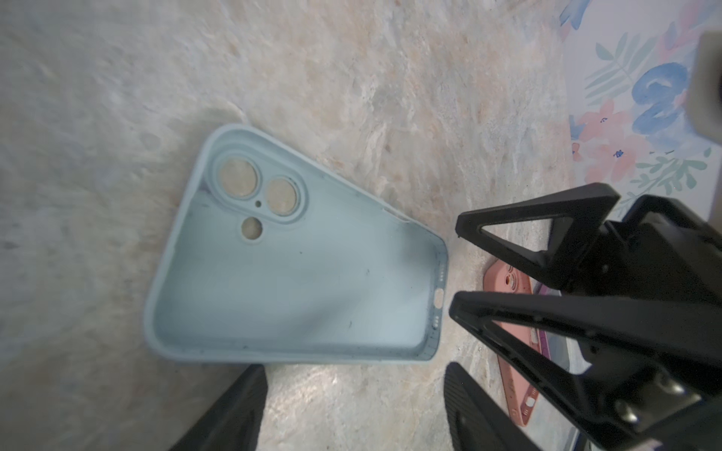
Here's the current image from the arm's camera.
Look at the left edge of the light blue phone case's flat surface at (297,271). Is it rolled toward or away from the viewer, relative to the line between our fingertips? toward
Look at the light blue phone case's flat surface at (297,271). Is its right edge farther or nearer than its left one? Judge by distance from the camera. farther
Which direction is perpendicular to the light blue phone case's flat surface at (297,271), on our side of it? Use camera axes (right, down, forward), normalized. (0.64, -0.08, -0.76)
